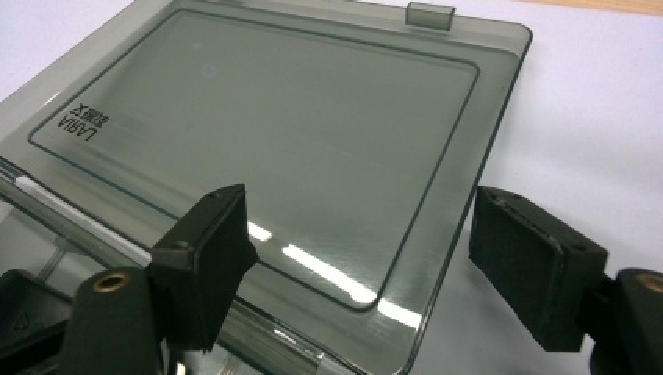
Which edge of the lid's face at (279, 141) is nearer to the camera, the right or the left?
The right edge.
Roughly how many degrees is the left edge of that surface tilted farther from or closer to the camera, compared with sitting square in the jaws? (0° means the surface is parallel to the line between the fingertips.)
13 degrees farther from the camera.
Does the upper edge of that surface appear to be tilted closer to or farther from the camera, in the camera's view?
Farther from the camera.
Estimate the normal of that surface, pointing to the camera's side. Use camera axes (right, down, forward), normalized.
x=-0.21, y=-0.42, z=-0.88
